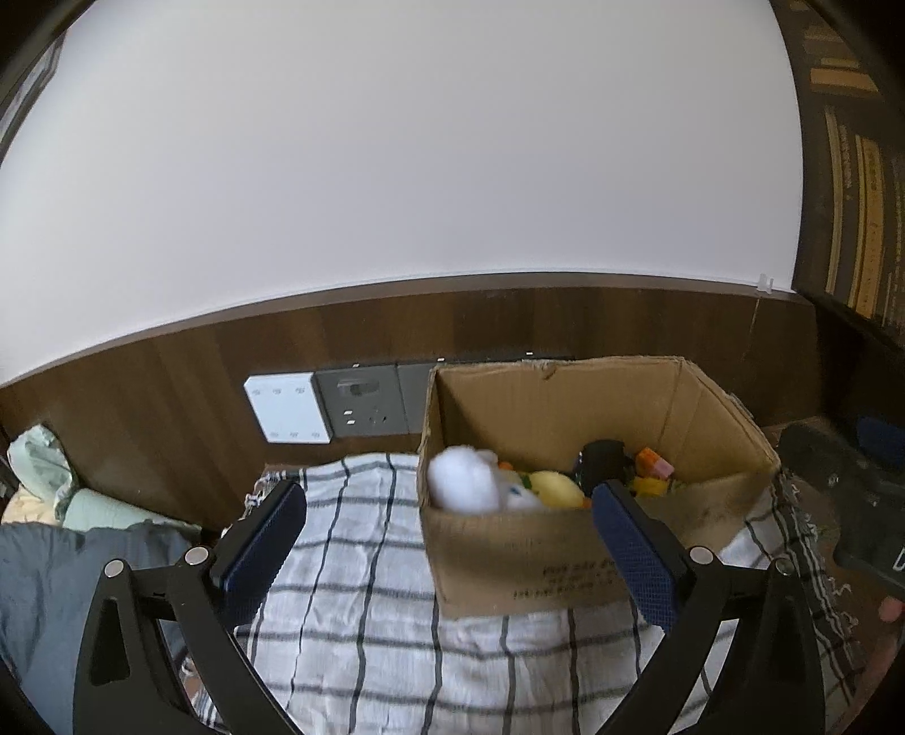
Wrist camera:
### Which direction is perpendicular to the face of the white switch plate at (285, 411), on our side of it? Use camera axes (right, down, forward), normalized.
[-0.03, 0.49, -0.87]

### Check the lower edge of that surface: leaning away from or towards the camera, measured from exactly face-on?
Away from the camera

